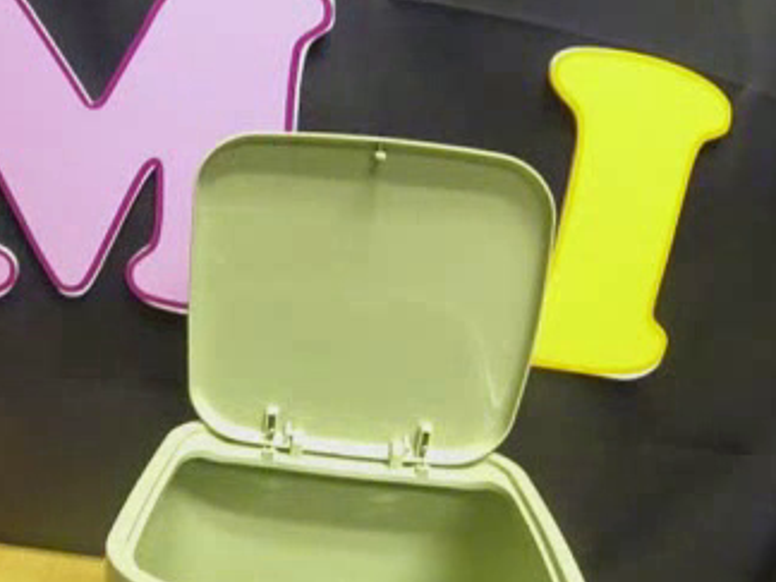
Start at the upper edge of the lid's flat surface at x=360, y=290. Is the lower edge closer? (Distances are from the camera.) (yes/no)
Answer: no
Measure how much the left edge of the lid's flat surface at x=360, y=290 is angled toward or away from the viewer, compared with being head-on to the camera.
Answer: 0°
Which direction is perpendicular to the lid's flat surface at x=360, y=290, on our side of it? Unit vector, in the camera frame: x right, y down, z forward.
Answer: [0.03, 0.24, -0.97]
